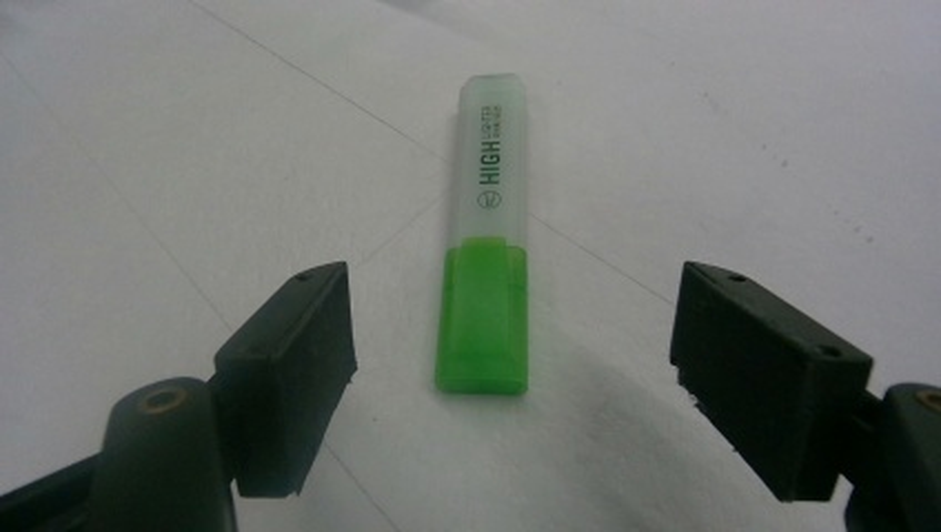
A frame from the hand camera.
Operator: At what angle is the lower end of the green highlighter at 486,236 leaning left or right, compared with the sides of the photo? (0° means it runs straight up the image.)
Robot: 3 degrees left
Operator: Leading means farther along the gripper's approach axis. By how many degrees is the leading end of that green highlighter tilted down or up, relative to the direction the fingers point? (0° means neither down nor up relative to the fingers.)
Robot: 39 degrees up
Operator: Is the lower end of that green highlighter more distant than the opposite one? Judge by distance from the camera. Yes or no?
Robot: No
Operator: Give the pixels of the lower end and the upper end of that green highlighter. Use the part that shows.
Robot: 479,393 and 494,73
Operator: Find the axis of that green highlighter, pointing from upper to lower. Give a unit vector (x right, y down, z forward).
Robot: x=-0.06, y=0.84, z=-0.54
